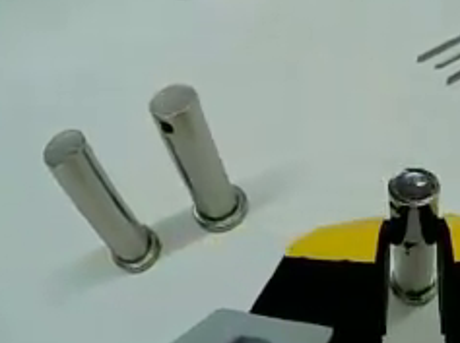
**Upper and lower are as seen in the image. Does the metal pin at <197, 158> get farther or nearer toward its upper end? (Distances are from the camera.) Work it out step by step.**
Ends: upper <168, 86>; lower <230, 228>
Axis, lower to upper (right, down, forward): x=-0.26, y=-0.67, z=-0.70
Result: nearer

